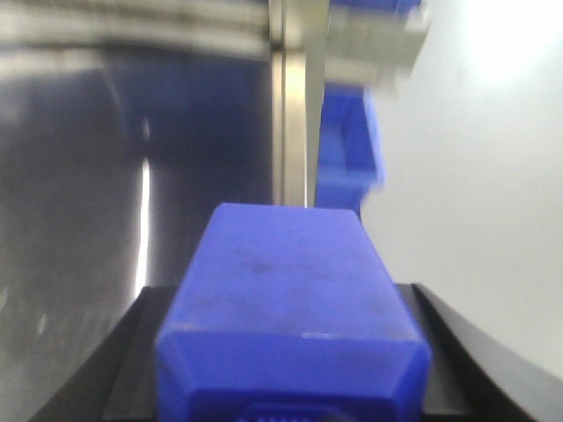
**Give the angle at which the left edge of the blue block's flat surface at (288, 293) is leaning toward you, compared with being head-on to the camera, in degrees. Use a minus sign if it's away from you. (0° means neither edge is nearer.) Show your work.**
Normal (right, down, forward): x=0.03, y=-0.94, z=-0.35
Result: 4

